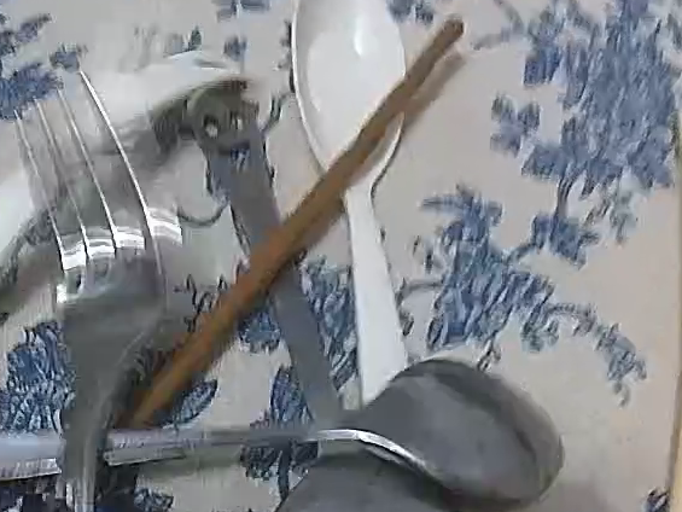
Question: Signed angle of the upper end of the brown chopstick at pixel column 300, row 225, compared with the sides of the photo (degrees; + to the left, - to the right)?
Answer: -39

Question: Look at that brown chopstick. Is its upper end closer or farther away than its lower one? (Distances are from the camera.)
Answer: Farther away

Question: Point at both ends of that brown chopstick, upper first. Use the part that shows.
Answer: column 459, row 20 and column 131, row 426

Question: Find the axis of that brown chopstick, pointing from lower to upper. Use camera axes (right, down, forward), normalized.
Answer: [0.53, -0.68, 0.51]

